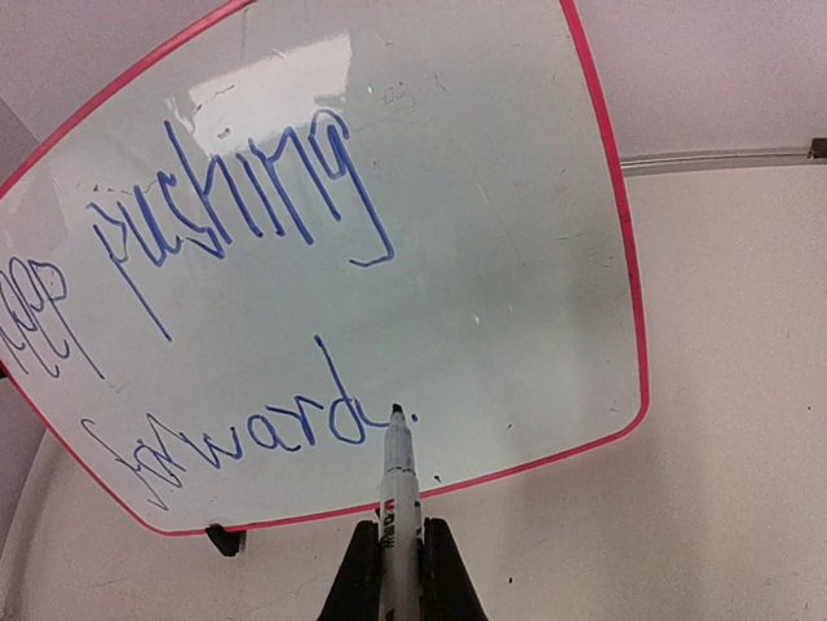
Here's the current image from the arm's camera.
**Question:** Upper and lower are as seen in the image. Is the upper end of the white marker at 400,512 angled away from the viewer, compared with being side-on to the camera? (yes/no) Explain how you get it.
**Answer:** Ends: upper 398,404; lower 402,620
Axis, lower to upper (right, down, forward): x=-0.04, y=-0.25, z=0.97
Result: Yes.

